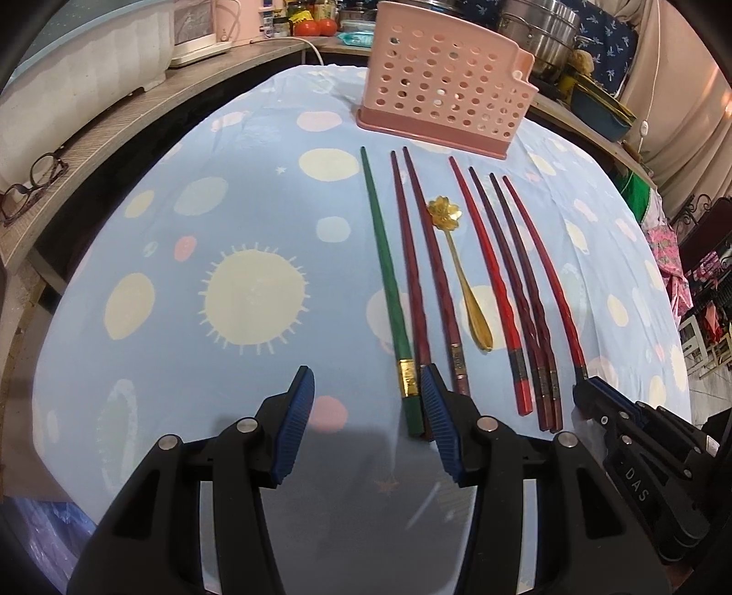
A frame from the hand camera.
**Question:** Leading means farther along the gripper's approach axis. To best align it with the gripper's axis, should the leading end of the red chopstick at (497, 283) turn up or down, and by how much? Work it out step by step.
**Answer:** Ends: upper (450, 156); lower (526, 414)
Axis, lower to upper (right, down, forward): (-0.03, -0.87, 0.49)
Fingers: (-0.01, -0.27, 0.96)
Result: Turn it down by 45°

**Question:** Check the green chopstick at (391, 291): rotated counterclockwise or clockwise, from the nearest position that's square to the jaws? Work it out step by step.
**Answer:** Ends: upper (362, 146); lower (416, 437)
Axis, lower to upper (right, down, forward): (-0.12, -0.87, 0.49)
Fingers: (-0.01, -0.27, 0.96)
Result: Counterclockwise

